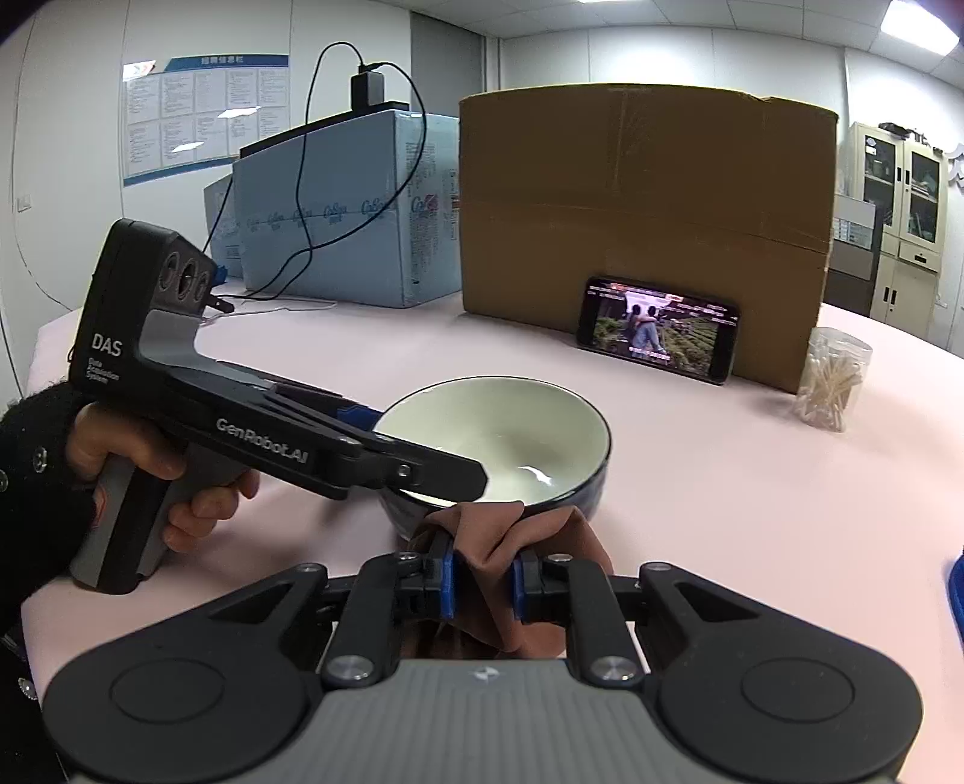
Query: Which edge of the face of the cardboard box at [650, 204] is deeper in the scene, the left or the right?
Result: Left
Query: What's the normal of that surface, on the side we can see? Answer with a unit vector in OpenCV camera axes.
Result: (-0.58, 0.34, -0.74)
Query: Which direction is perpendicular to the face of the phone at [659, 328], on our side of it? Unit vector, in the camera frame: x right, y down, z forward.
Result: (-0.56, -0.03, -0.82)
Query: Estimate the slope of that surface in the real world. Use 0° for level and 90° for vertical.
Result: 67 degrees
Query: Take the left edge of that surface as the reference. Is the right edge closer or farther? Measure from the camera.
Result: Closer
